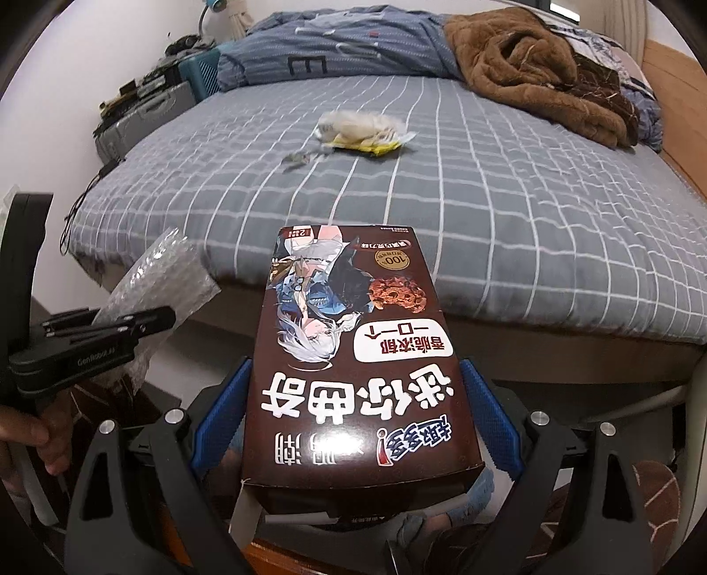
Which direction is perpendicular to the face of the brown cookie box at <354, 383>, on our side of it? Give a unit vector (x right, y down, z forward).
x=0.01, y=-0.70, z=-0.71
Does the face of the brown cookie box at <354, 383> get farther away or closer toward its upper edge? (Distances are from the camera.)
Farther away
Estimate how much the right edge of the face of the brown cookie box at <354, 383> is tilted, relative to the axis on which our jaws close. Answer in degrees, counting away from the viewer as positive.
2
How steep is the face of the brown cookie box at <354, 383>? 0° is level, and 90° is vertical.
9°
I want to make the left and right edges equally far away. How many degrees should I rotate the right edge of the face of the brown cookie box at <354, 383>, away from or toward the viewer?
Turn it 1° toward the viewer
